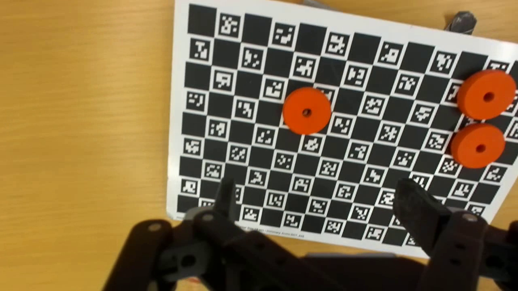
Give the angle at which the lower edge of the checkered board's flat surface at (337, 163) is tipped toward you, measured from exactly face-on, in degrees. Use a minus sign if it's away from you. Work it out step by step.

Normal (right, down, forward): (-0.05, 0.39, -0.92)
Result: -27

